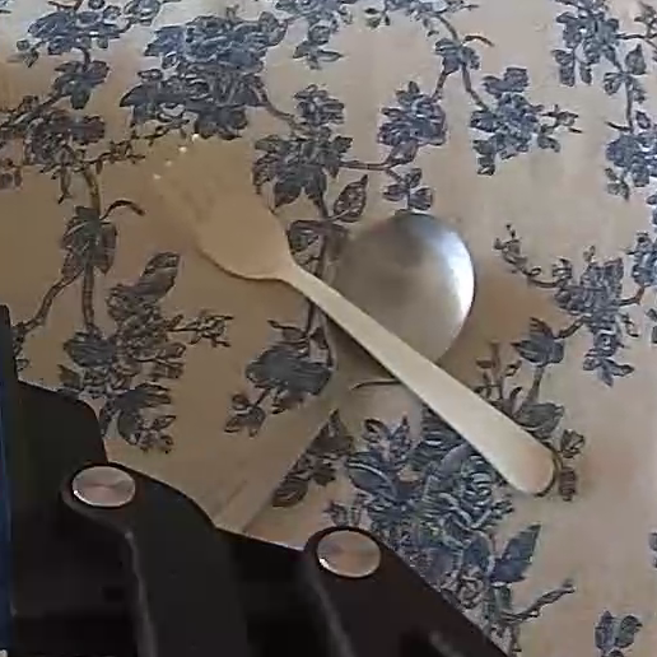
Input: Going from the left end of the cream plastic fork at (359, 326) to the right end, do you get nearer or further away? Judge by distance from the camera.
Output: nearer
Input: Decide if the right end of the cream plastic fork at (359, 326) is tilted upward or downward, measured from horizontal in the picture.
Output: down
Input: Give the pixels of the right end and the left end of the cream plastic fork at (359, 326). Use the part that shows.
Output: (551, 484) and (156, 170)
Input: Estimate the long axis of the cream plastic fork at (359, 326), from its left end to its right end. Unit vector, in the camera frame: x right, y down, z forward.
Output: [0.78, 0.61, -0.17]
